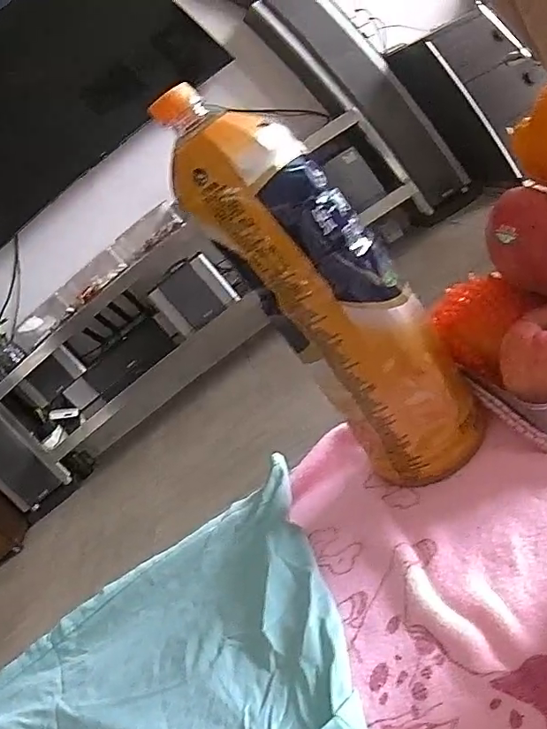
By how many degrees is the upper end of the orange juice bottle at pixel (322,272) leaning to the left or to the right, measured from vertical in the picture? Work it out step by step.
Ends: upper (168,90); lower (449,476)
Result: 36° to the left

